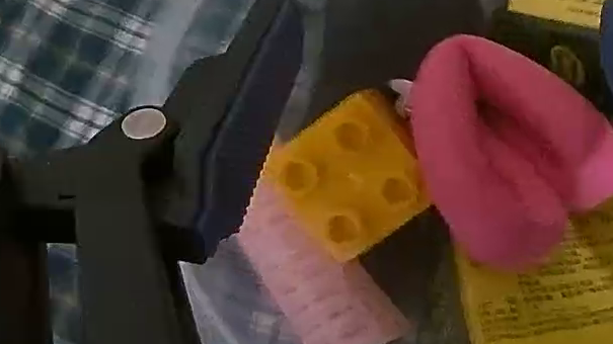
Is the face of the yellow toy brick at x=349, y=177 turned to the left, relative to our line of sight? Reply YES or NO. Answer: YES
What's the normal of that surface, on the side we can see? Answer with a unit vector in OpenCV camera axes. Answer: (-0.20, 0.13, -0.97)
